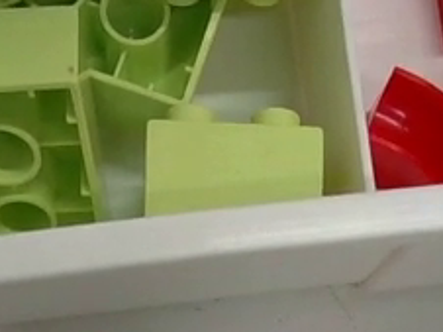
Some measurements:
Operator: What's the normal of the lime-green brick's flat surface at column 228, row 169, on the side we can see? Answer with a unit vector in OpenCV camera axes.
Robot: (0.05, -0.46, -0.89)
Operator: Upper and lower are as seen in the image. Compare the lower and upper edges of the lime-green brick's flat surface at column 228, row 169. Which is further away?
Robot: upper
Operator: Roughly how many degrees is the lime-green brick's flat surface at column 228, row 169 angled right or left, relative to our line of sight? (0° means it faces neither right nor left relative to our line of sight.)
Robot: right by 4°
